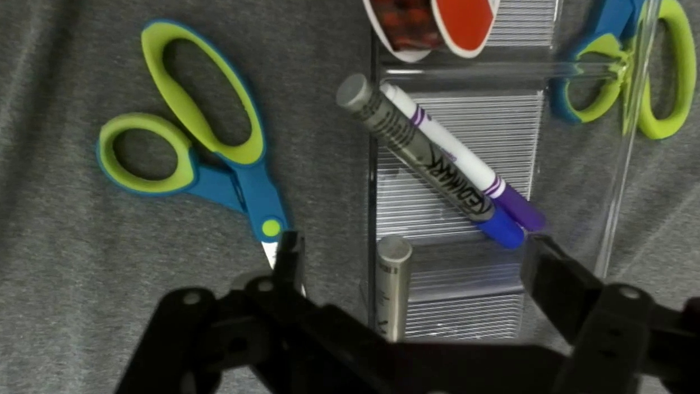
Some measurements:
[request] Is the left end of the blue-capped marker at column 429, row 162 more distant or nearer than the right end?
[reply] nearer
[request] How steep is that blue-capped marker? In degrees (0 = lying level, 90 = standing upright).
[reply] 25°
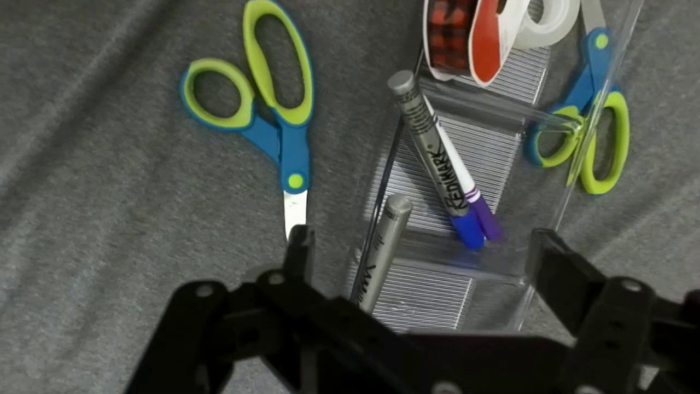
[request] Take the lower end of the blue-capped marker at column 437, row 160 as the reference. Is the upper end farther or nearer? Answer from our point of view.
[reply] nearer
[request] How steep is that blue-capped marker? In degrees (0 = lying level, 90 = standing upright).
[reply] 25°
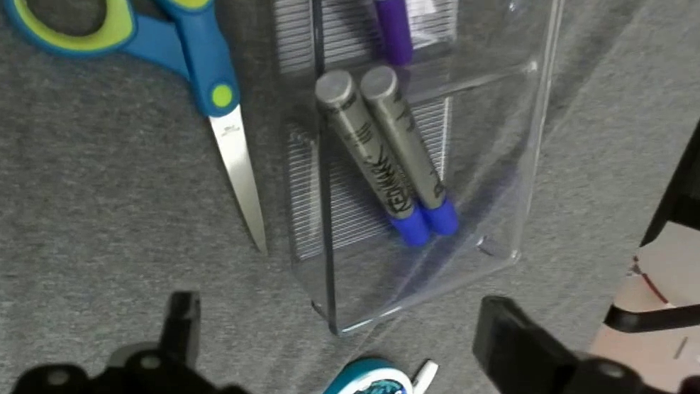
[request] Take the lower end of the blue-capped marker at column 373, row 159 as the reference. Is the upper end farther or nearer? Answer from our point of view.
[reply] nearer
